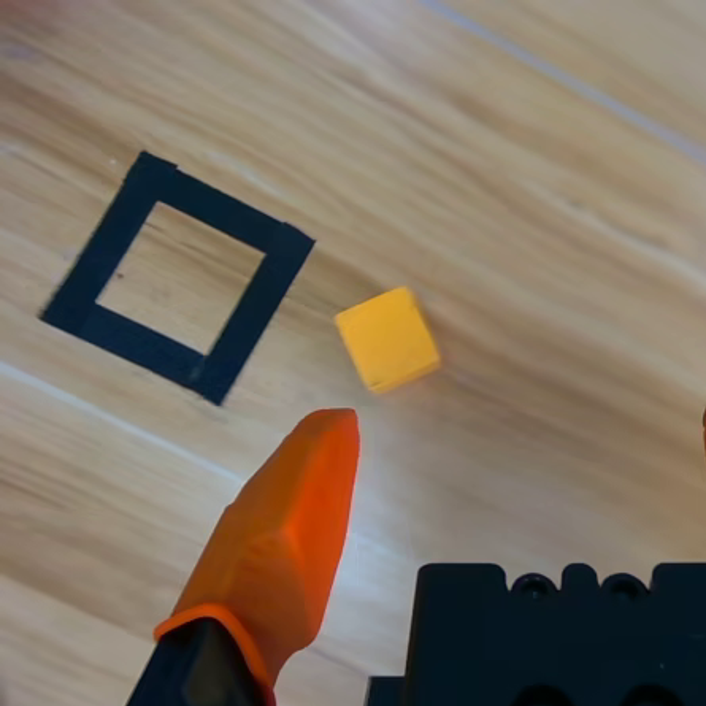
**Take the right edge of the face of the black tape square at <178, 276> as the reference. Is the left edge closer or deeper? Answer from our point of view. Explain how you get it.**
Normal (right, down, forward): x=-0.10, y=-0.14, z=-0.98
Result: Deeper

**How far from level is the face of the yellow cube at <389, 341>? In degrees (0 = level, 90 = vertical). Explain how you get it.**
Normal (right, down, forward): x=-0.12, y=-0.11, z=-0.99
Up: x=-0.10, y=-0.14, z=-0.98
Result: 2°

